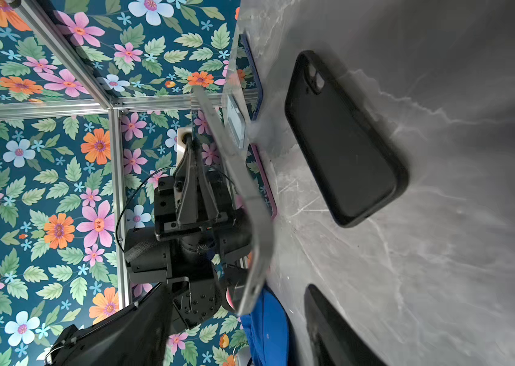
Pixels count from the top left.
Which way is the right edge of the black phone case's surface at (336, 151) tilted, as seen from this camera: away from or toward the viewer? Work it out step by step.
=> Normal (right, down, forward): (-0.95, 0.13, -0.28)
Result: toward the viewer
